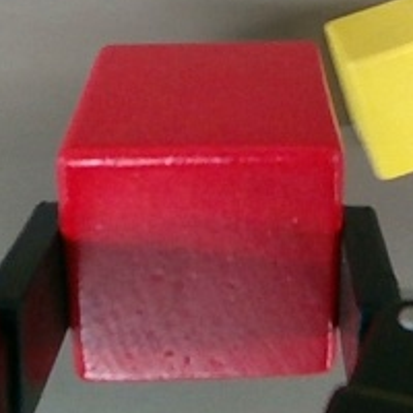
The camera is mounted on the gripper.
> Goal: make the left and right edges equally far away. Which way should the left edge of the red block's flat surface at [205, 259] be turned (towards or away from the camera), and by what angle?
Turn it 1° towards the camera
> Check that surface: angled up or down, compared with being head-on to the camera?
Down
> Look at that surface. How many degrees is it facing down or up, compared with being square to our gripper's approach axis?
6° down
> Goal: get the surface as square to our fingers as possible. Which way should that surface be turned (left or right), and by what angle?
Turn it 2° left
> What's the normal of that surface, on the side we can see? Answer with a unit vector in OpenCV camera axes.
x=-0.02, y=0.49, z=-0.87
